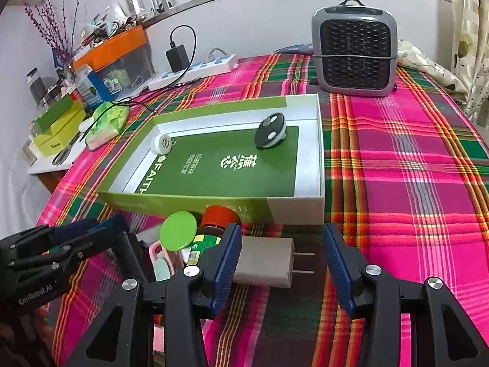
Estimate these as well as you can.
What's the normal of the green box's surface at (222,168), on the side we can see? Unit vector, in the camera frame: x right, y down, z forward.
[-0.26, -0.64, -0.72]
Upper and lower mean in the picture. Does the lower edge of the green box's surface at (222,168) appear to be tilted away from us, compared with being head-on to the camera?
No.
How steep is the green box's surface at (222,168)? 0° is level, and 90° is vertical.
1°.
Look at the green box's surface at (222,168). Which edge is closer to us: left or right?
Right.
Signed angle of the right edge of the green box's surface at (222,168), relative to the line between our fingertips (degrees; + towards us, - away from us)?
8
